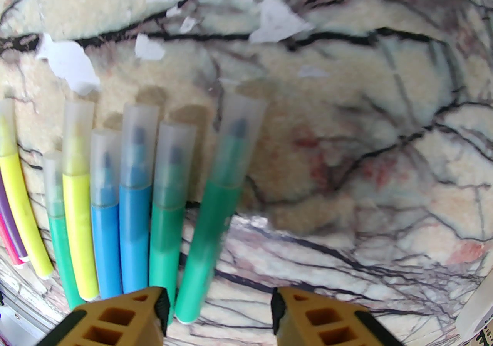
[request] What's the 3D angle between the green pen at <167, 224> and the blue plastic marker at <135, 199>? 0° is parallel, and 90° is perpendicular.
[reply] 3 degrees
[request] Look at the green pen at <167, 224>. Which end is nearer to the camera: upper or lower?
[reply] upper
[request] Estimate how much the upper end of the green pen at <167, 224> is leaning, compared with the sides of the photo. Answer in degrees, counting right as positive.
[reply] 2
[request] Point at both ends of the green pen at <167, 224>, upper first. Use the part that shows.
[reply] <174, 123> and <166, 323>
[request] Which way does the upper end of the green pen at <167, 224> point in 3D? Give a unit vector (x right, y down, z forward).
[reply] (0.16, -0.94, -0.31)
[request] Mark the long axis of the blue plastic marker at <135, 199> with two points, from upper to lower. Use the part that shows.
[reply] <143, 104> and <135, 293>
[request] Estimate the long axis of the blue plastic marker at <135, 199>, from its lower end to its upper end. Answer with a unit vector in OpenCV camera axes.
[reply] (0.19, -0.94, -0.28)
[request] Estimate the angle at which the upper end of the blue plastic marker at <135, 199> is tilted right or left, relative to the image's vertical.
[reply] 3 degrees right
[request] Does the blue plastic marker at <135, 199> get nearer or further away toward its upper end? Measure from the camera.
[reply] nearer
